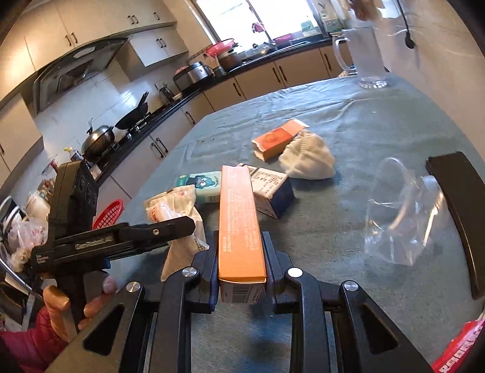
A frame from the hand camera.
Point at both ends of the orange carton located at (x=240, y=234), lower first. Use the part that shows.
(x=244, y=303) and (x=235, y=165)
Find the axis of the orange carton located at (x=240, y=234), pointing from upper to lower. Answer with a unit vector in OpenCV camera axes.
(0.06, 0.59, -0.80)
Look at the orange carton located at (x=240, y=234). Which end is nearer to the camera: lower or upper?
the lower end
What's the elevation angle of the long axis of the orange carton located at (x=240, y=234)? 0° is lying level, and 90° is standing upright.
2 degrees
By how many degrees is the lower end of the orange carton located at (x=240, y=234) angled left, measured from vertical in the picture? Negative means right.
-4
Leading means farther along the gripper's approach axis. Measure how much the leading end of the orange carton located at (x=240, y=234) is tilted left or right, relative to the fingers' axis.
3 degrees left
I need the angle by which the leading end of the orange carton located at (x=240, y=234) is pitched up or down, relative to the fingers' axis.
22 degrees up
